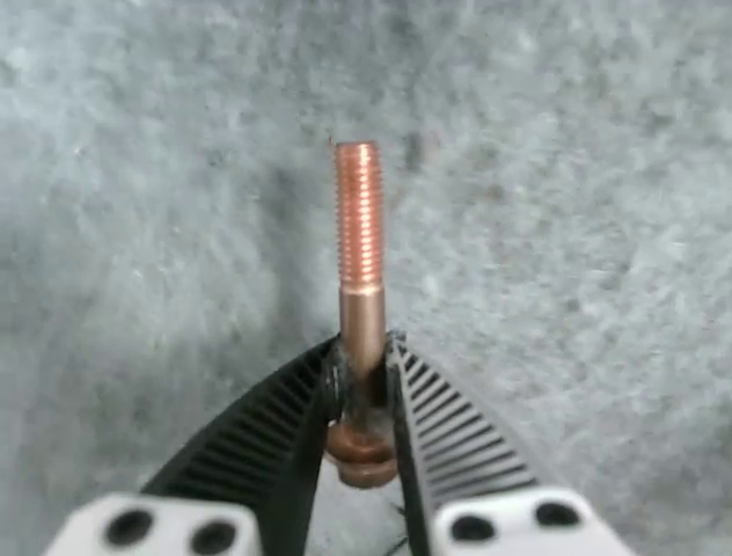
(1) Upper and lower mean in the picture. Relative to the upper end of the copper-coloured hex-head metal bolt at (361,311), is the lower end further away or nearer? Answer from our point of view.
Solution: further away
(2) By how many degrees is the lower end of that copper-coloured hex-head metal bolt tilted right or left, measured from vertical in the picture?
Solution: 0 deg
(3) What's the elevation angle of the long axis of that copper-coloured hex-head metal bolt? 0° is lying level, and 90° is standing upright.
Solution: 9 deg
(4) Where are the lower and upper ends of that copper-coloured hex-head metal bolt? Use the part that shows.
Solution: (361,487) and (362,142)
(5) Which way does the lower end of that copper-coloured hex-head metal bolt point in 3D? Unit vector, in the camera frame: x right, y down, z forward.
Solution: [0.00, 0.97, 0.24]
